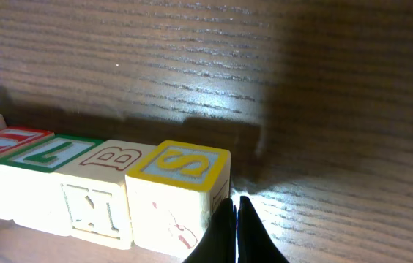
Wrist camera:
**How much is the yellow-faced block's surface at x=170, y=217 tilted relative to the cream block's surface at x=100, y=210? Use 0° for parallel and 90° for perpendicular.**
3°

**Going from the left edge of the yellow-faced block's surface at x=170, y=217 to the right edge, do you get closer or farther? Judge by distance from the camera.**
Closer

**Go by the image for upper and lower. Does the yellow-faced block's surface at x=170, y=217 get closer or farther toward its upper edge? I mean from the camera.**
Closer

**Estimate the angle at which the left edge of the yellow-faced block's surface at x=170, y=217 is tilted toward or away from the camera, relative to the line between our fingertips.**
Away from the camera by 13°

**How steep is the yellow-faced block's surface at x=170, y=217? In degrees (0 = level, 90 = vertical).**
1°

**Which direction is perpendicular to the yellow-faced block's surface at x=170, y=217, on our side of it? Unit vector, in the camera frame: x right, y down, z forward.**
x=-0.34, y=0.35, z=-0.87

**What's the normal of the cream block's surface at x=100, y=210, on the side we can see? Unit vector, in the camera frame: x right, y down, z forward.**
x=-0.29, y=0.34, z=-0.89

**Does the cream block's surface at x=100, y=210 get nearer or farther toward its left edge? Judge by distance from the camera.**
Farther

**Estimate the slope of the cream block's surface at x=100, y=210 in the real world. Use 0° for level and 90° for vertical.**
3°

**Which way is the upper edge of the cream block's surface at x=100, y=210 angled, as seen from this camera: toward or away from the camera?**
Toward the camera

